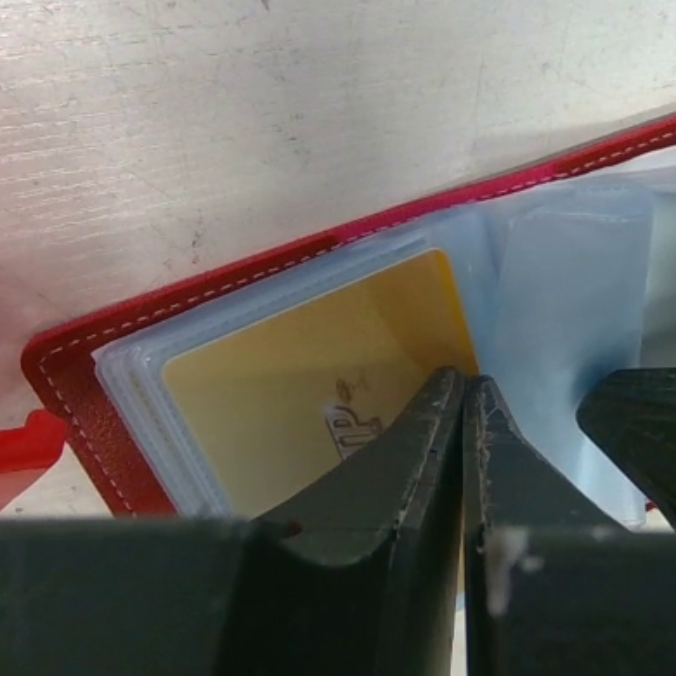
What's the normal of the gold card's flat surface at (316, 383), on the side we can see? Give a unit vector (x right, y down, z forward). x=0.27, y=0.41, z=-0.87
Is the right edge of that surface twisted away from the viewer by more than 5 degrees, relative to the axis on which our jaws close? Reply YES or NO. YES
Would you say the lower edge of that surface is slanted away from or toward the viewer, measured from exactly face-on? away
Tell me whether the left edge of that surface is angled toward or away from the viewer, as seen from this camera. toward
